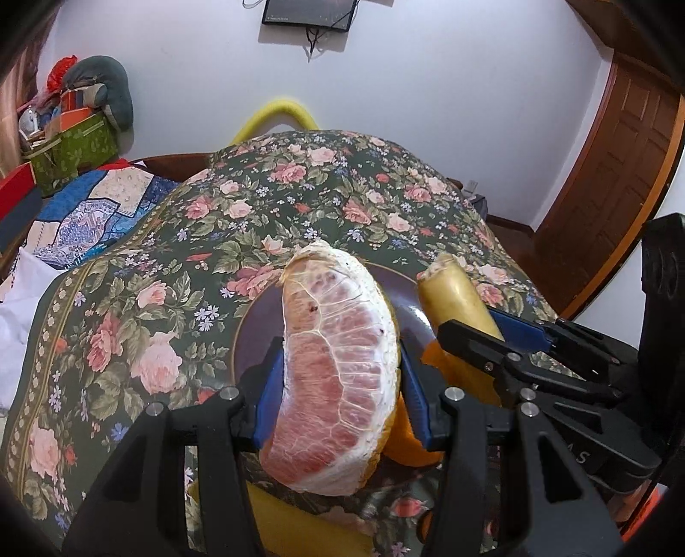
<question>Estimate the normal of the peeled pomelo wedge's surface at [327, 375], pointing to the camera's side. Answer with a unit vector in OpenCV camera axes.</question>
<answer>(-0.30, -0.35, -0.89)</answer>
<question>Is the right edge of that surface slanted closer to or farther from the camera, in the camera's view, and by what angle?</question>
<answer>Closer to the camera by 21 degrees</answer>
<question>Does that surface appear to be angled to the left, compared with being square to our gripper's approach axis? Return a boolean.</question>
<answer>True</answer>
